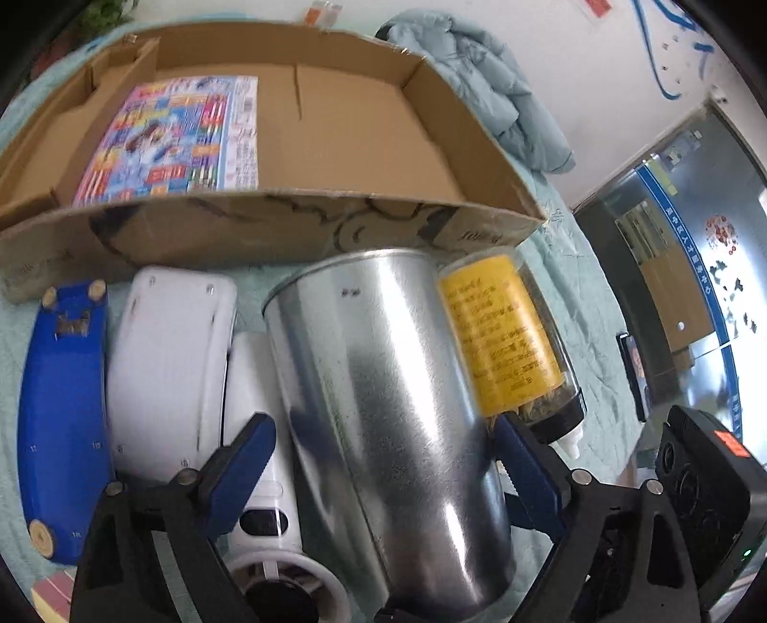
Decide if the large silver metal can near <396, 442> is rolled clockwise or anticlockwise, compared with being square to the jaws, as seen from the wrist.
Anticlockwise.
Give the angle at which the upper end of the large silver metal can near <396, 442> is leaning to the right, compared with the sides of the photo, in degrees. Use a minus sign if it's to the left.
-20
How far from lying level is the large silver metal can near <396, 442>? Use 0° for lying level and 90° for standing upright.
0°.
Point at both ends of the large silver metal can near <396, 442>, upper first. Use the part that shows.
<335, 257> and <463, 619>
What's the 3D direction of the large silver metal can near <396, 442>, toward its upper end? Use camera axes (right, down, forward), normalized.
x=-0.32, y=-0.90, z=0.30
